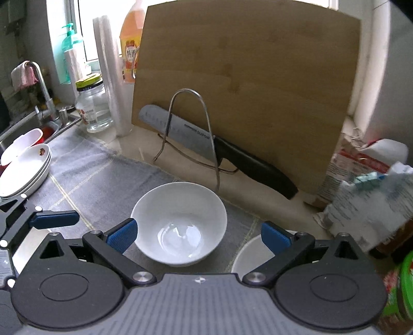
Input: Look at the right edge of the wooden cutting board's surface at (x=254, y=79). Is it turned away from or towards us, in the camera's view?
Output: Towards us.
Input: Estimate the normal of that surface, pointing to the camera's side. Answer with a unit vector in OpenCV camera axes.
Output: [-0.50, 0.29, -0.82]
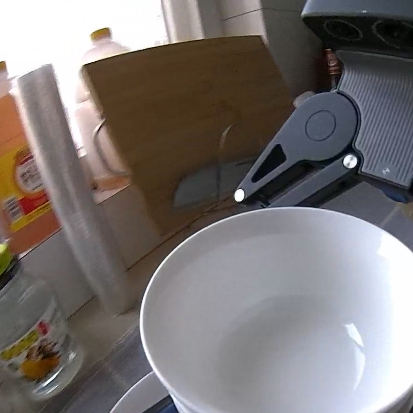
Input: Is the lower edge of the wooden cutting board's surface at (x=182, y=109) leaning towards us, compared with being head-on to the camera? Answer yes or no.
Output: Yes.
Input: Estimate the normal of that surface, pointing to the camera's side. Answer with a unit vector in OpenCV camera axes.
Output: [0.53, -0.20, -0.82]
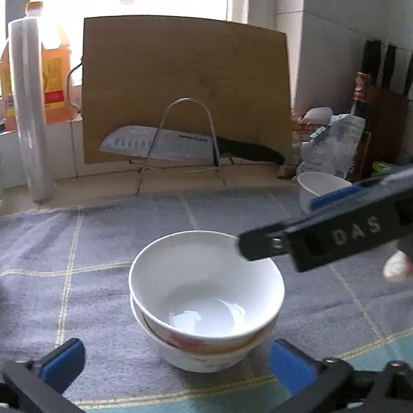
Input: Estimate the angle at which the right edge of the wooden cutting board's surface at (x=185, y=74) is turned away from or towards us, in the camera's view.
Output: Away from us by 15 deg.
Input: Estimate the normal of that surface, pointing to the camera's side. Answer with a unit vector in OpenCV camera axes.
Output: [0.30, 0.15, -0.94]
